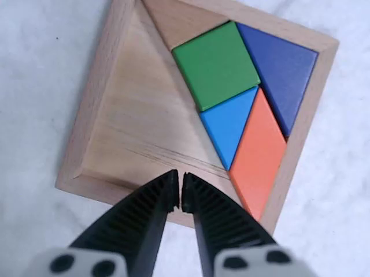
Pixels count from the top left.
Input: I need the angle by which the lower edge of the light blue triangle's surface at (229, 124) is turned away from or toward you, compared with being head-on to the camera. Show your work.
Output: Normal (right, down, forward): x=0.06, y=0.08, z=-1.00
Result: 1° away from me.
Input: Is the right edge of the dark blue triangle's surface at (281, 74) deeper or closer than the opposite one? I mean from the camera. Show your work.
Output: Normal (right, down, forward): x=0.07, y=0.05, z=-1.00
Result: Deeper.
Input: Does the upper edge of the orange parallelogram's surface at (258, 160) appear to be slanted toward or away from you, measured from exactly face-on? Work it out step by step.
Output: Normal (right, down, forward): x=0.08, y=0.08, z=-0.99
Result: Toward me.
